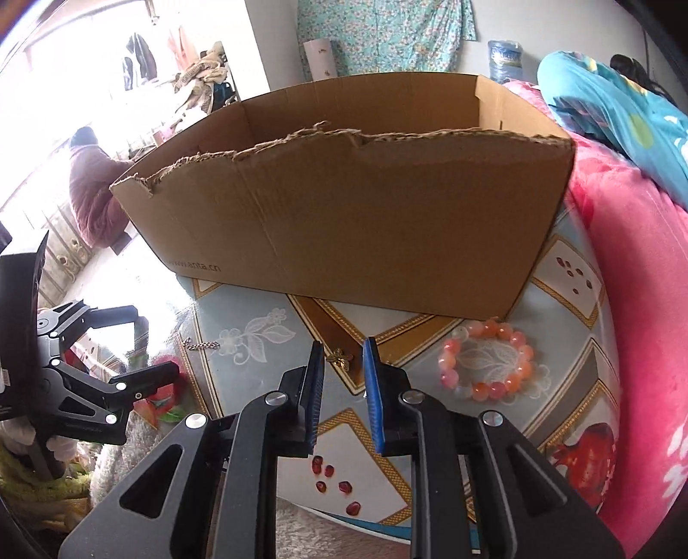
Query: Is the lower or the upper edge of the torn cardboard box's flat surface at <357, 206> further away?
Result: The lower edge
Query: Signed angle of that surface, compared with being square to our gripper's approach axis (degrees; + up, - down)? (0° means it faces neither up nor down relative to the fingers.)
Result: -40
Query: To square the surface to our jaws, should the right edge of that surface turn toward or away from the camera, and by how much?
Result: Turn it away from the camera by 17 degrees
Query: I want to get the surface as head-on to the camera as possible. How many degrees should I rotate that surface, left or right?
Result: Turn it right by 17 degrees
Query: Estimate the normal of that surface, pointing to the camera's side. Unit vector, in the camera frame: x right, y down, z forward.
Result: [-0.28, 0.77, -0.57]
